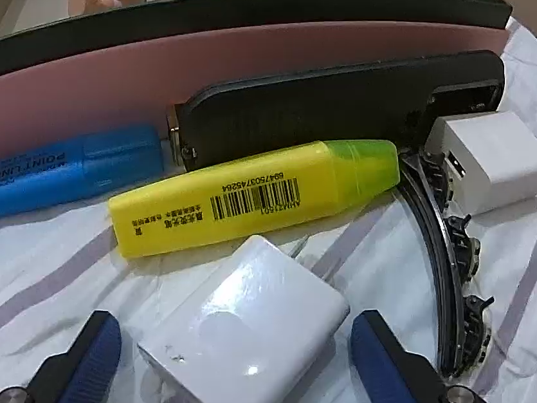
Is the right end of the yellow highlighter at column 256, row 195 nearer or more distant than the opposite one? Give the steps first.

Ends: right column 399, row 161; left column 114, row 231
Axis, left to right (right, down, forward): (0.94, -0.24, 0.24)
Result: more distant

